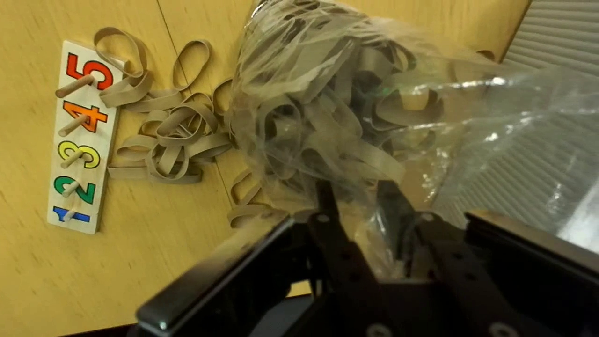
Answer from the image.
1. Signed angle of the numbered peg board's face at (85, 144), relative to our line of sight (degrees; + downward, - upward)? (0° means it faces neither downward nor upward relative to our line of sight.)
28
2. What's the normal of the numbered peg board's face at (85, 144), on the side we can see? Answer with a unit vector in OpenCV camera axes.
(0.04, 0.48, -0.88)
